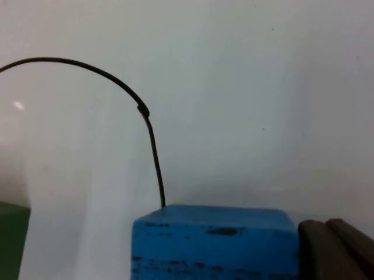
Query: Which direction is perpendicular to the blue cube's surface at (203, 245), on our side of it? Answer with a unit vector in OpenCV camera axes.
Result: x=-0.26, y=-0.18, z=-0.95
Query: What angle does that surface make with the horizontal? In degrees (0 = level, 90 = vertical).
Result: 5°
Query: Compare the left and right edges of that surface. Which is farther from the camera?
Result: The left edge
